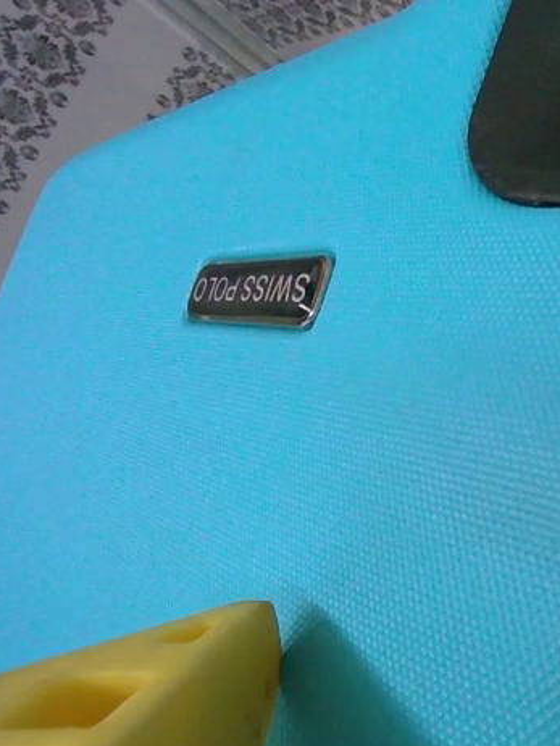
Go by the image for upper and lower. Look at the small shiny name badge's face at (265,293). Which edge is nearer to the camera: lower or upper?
Lower

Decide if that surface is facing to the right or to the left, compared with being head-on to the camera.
Left

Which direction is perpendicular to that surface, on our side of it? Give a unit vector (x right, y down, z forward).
[-0.81, -0.31, -0.51]

